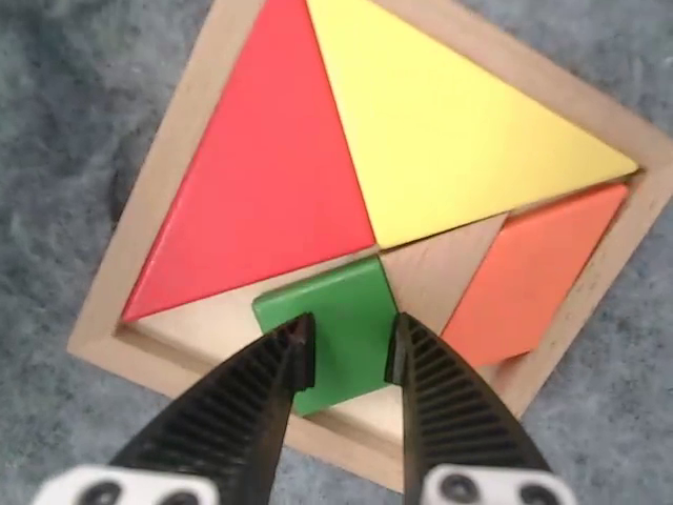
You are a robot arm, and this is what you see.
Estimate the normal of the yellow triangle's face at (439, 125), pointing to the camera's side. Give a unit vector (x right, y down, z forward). x=0.01, y=0.24, z=-0.97
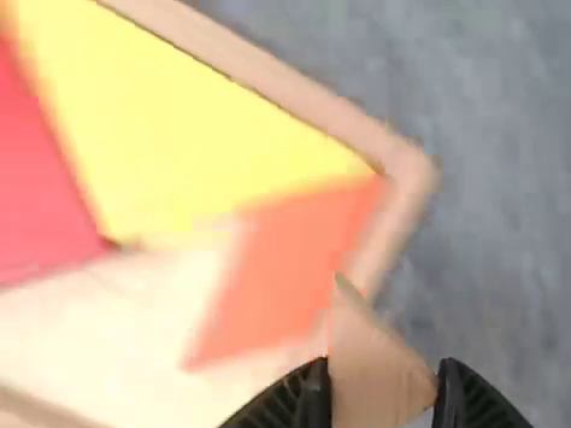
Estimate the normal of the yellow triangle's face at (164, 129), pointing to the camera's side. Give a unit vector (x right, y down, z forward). x=-0.07, y=0.04, z=-1.00
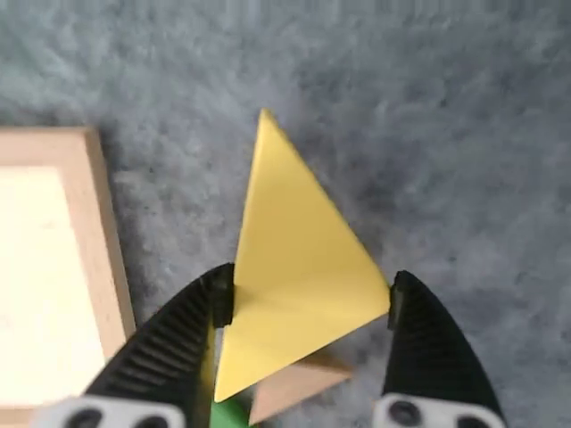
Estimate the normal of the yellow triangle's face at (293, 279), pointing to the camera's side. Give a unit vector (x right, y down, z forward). x=-0.04, y=0.37, z=-0.93
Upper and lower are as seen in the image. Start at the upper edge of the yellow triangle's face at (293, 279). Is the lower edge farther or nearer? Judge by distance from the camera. farther
